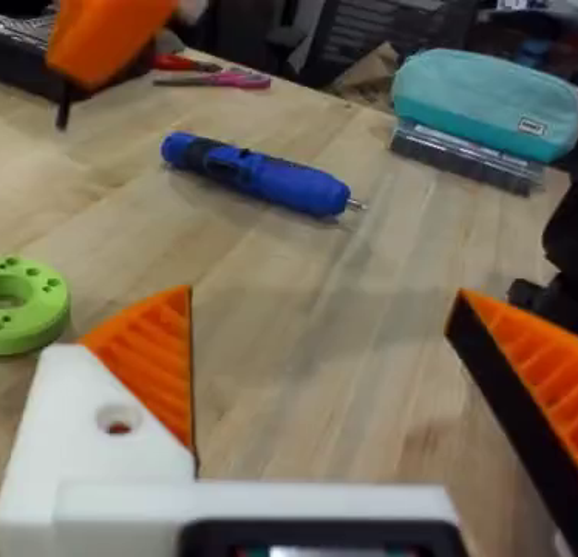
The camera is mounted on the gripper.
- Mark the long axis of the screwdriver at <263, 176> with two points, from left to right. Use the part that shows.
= <162, 143> and <366, 209>
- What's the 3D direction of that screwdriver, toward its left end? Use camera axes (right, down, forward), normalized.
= x=-0.93, y=-0.35, z=0.09
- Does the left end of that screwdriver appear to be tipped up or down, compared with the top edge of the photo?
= Up
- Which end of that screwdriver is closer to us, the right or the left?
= The right end
